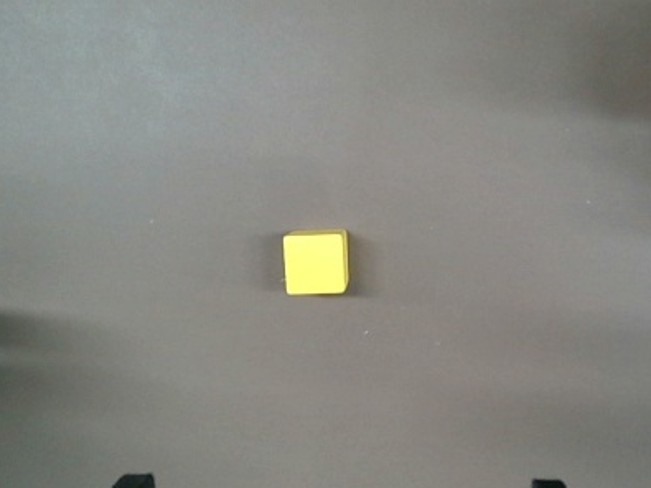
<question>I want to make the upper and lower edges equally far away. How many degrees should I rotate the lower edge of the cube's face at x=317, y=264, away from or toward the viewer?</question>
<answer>turn it toward the viewer by 7 degrees</answer>
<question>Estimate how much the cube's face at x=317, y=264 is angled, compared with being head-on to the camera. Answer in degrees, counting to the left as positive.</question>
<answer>7</answer>
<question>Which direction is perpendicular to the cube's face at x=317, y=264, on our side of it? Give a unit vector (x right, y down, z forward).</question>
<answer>[-0.11, 0.09, -0.99]</answer>
